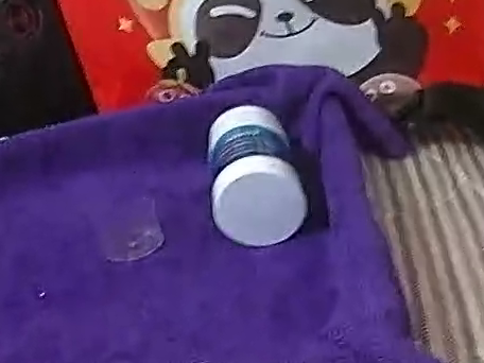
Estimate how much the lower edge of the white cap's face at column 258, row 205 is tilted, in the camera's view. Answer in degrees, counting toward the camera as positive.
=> -26
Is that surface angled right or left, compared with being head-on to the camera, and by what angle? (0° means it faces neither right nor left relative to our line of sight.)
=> 2 deg right.
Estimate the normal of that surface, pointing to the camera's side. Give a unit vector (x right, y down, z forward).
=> x=0.01, y=0.41, z=-0.91
